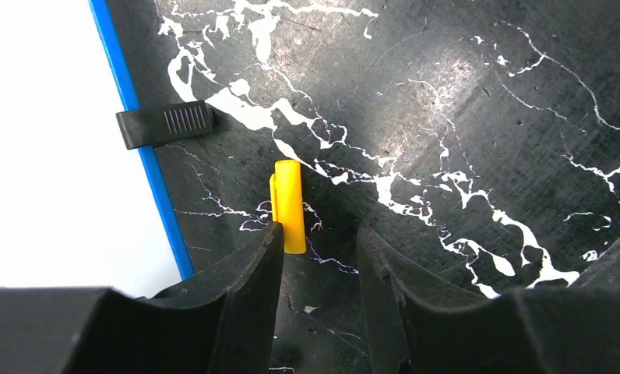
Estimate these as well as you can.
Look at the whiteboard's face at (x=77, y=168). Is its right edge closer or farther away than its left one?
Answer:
farther away
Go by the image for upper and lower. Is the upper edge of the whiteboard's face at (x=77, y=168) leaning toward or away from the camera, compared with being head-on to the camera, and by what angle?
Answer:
away by 2°
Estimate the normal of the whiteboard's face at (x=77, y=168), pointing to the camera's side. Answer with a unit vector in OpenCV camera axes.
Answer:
(0.78, 0.01, -0.63)
